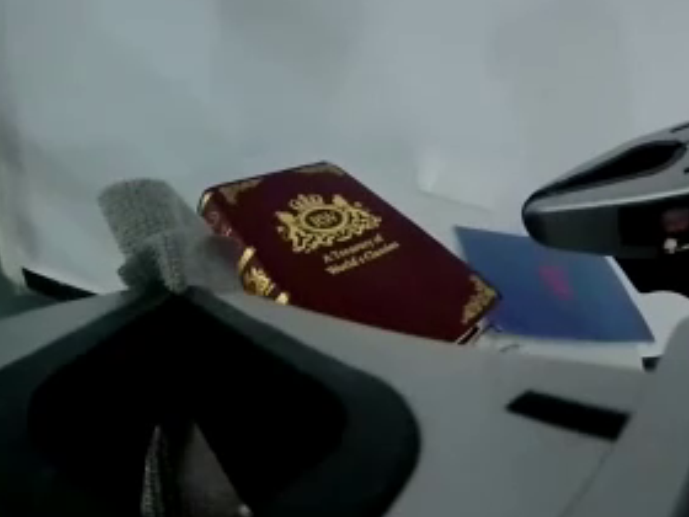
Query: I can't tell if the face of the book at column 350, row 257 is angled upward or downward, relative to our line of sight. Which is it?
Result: upward
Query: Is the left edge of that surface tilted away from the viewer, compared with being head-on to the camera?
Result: no
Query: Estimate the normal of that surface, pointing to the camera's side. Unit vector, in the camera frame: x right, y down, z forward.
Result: x=0.26, y=-0.70, z=-0.67
